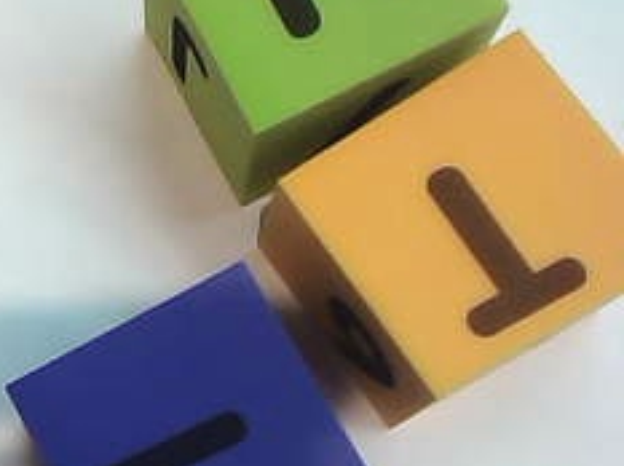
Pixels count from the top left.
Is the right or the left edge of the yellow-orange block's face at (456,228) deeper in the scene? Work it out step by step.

Normal (right, down, forward): (0.10, -0.26, -0.96)
Result: right

